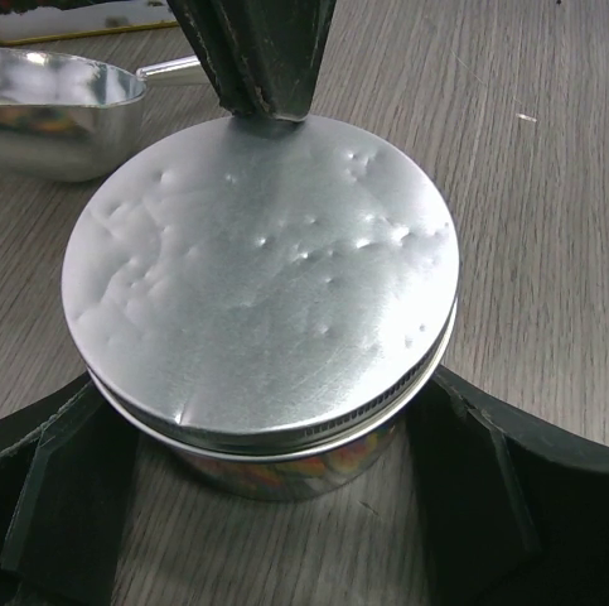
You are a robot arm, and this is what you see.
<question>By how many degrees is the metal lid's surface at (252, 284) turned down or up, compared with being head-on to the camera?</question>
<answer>33 degrees up</answer>
